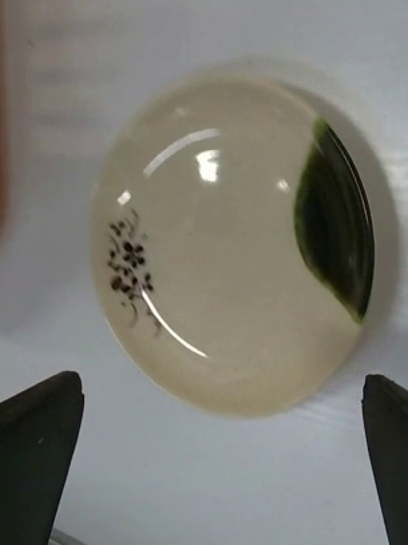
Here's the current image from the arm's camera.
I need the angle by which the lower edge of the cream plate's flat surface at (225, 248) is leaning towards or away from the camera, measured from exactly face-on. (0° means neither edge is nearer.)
away by 6 degrees
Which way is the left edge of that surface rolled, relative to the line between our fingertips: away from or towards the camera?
away
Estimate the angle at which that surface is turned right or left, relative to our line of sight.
left by 33 degrees
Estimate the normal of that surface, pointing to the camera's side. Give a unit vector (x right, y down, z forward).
x=-0.58, y=0.13, z=-0.80
